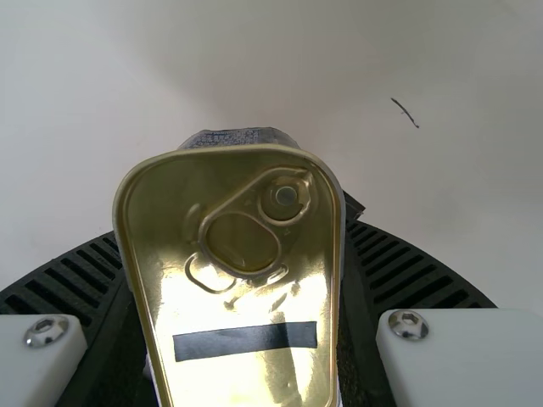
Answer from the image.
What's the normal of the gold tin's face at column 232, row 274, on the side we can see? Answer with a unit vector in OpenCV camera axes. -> x=0.06, y=0.23, z=-0.97
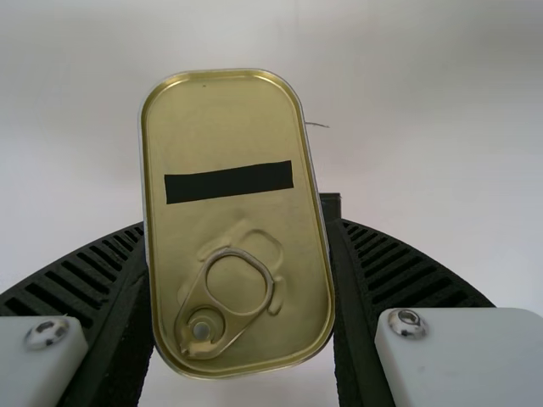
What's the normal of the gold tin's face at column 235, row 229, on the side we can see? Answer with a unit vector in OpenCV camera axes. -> x=0.14, y=-0.14, z=-0.98
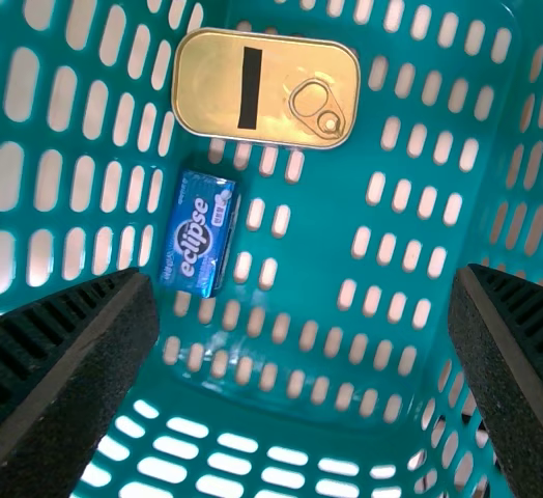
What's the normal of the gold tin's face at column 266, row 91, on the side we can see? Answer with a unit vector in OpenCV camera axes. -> x=-0.17, y=0.14, z=-0.98
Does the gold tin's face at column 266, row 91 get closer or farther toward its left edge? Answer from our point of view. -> farther
